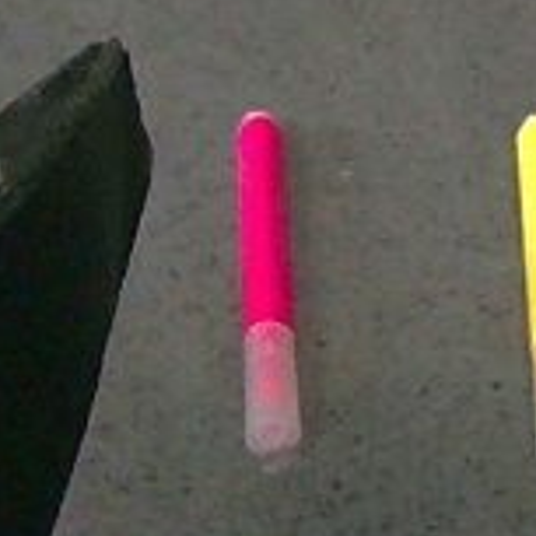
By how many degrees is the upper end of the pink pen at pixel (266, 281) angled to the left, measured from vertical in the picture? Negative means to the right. 3
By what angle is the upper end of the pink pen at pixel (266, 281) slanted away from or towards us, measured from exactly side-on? 38 degrees away from us
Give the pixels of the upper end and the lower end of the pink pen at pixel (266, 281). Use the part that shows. (257, 113) and (275, 461)
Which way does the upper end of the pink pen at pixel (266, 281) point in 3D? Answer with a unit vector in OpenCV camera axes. x=-0.07, y=-0.79, z=0.62
